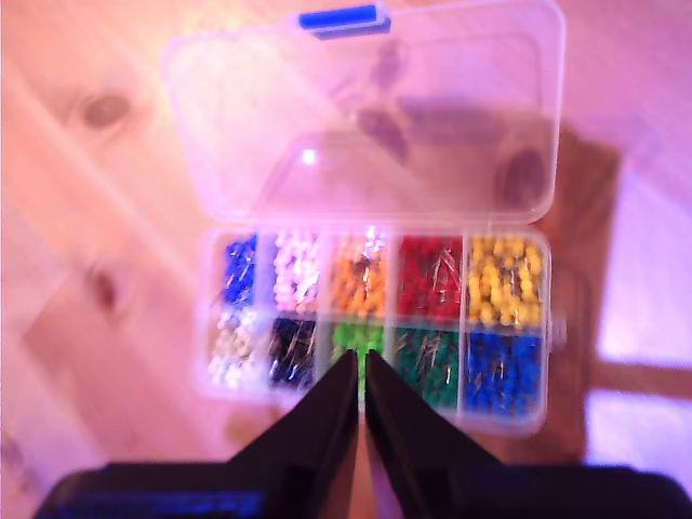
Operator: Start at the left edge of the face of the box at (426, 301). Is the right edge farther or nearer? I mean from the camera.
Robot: nearer
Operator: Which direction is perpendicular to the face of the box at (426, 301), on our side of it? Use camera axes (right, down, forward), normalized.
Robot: [-0.31, -0.16, -0.94]
